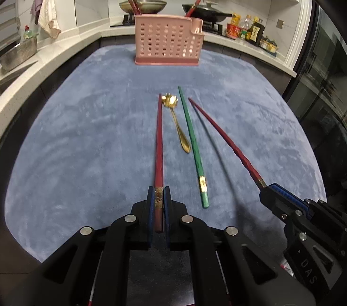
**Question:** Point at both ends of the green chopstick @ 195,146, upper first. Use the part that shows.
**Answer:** 178,86 and 206,208

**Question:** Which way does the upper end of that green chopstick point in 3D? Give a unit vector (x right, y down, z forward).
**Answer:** x=-0.11, y=-0.84, z=0.53

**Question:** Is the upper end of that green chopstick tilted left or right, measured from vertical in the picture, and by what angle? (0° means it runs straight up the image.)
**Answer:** Left by 13 degrees.

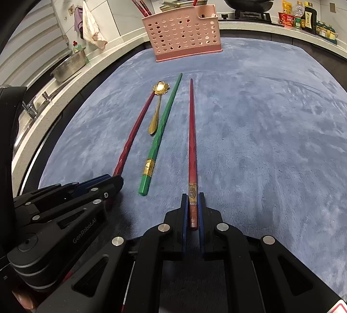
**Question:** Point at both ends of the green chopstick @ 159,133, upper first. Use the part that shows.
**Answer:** 181,73 and 142,195

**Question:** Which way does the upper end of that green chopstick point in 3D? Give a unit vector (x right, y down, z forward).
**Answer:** x=0.17, y=-0.83, z=0.52

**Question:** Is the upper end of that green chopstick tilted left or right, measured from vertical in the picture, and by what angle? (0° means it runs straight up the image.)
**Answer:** Right by 18 degrees.

